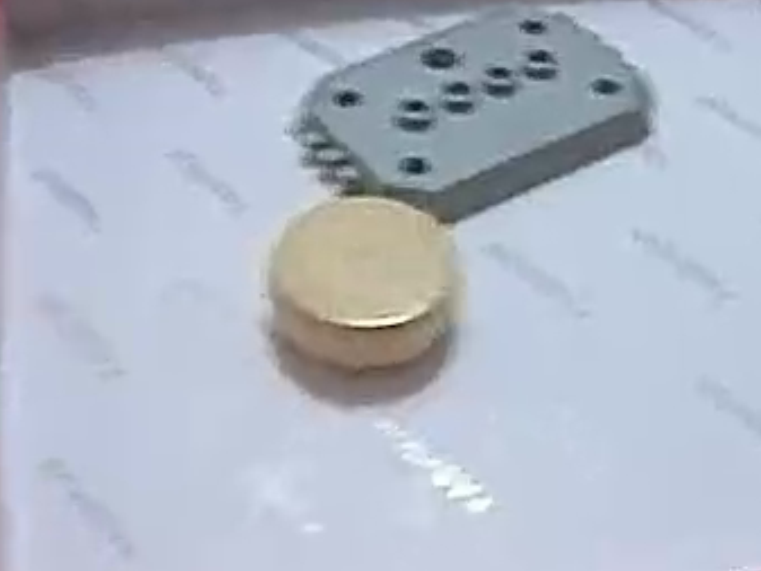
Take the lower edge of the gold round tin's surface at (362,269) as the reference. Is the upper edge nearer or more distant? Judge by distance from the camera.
More distant.
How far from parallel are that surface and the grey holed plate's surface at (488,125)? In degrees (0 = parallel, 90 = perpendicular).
1°.
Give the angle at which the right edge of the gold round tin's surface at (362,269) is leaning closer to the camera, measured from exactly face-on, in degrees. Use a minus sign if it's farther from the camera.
1
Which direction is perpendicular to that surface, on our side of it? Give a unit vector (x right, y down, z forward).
(0.00, -0.67, -0.74)
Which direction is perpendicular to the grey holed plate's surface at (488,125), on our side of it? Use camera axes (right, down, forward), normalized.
(0.00, -0.69, -0.73)
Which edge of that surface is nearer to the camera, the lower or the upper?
Lower.
